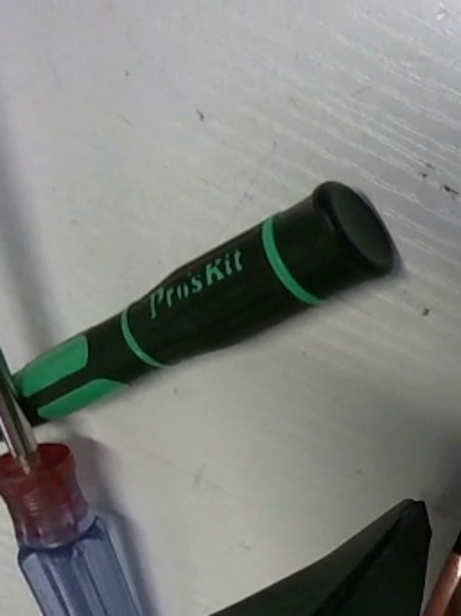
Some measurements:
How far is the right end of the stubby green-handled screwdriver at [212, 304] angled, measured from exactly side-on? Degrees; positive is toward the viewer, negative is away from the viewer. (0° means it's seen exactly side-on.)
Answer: 40
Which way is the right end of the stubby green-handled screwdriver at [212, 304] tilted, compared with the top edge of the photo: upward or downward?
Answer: Upward.
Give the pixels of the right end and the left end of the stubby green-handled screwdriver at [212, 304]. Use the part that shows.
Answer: [379, 216] and [19, 406]
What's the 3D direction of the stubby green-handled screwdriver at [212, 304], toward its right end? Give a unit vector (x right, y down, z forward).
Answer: x=0.69, y=-0.40, z=-0.60
